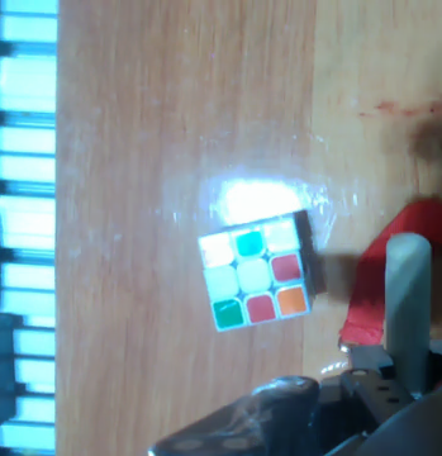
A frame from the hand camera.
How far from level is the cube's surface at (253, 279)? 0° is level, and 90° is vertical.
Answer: 1 degree
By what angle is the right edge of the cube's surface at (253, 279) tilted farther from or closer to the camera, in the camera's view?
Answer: Closer by 8 degrees
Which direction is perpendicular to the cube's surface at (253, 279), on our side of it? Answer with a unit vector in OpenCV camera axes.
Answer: [-0.19, 0.06, -0.98]
